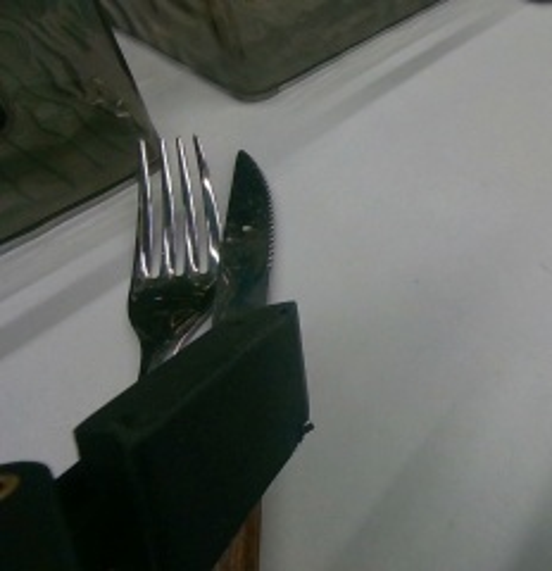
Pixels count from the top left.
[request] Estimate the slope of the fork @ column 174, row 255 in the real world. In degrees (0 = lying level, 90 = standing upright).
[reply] 1°
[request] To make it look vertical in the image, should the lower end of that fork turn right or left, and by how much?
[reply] turn it 6° right
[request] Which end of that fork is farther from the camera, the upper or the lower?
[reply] the upper end
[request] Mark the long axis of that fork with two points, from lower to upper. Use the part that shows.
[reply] column 163, row 377 and column 187, row 134
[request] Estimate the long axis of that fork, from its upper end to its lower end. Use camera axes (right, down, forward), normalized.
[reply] (0.03, 0.79, -0.61)
